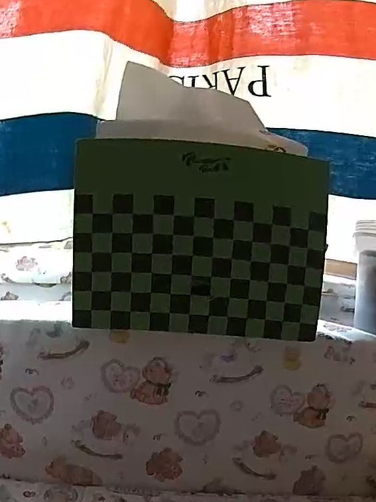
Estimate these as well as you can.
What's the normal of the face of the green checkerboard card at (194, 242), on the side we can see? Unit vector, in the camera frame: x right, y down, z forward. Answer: [0.08, 0.03, -1.00]
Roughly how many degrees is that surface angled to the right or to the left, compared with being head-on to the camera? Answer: Right by 5°.
